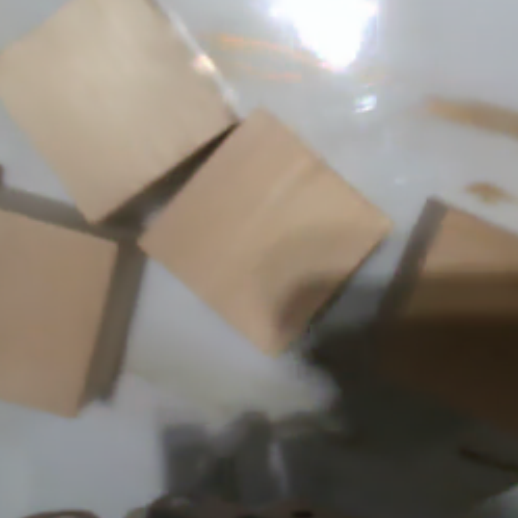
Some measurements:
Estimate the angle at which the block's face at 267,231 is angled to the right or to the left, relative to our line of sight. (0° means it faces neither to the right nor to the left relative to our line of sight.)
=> to the left by 2°
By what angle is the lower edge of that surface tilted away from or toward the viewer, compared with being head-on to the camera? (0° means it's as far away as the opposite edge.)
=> away from the viewer by 4°
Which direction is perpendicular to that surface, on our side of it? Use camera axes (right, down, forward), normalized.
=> (-0.05, 0.10, -0.99)
